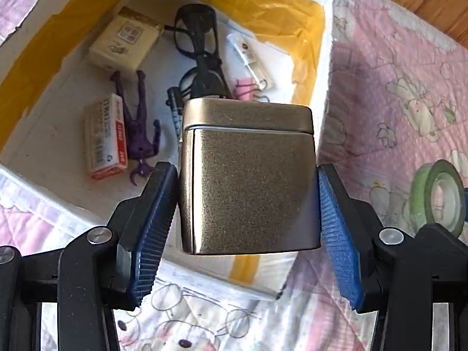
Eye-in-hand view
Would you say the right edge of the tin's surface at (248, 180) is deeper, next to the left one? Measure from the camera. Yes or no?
yes
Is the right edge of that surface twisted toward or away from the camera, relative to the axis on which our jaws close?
away
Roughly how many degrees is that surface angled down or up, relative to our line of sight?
4° up
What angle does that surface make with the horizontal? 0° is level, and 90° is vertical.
16°
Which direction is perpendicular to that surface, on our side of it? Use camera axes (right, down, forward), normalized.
x=0.13, y=-0.08, z=-0.99
